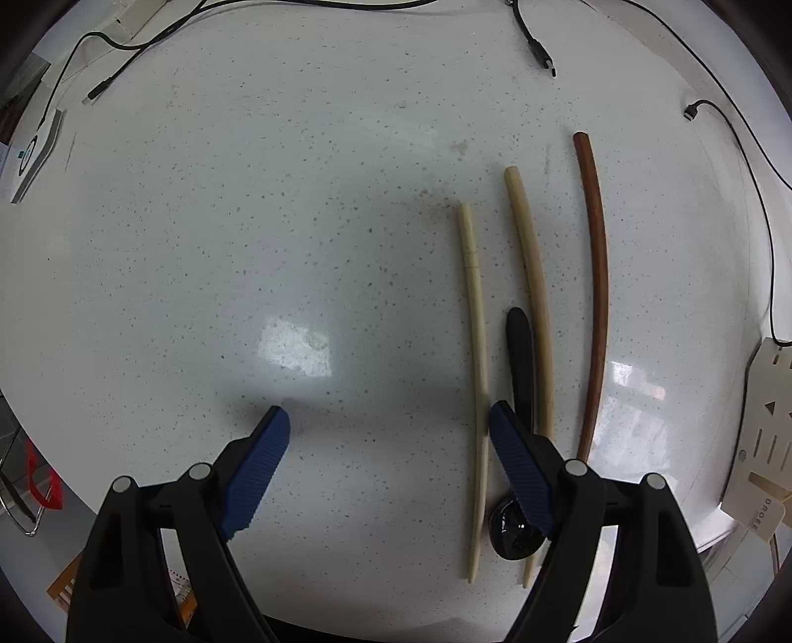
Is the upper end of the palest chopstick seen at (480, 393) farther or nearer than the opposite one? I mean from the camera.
Nearer.

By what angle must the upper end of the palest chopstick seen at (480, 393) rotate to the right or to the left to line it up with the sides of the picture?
Turn it 1 degree to the right.

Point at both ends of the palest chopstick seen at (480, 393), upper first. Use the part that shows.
(463, 202) and (473, 583)

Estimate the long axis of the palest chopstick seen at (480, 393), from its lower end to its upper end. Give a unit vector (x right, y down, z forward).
(-0.10, -0.99, -0.07)

